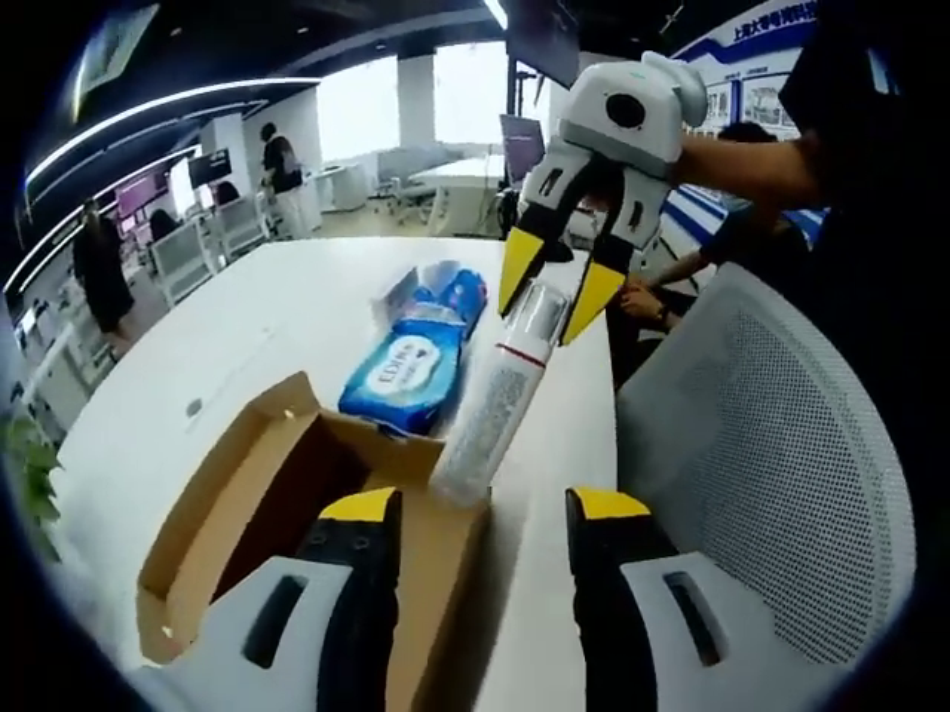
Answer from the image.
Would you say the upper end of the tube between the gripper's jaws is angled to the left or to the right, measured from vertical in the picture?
Right
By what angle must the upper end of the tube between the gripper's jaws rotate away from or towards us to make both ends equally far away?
Turn it 2 degrees towards us
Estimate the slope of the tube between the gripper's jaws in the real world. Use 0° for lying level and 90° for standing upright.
37 degrees
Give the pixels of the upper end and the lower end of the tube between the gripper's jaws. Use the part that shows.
(553, 286) and (450, 500)
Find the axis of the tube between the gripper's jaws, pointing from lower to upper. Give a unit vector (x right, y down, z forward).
x=0.44, y=-0.89, z=0.10
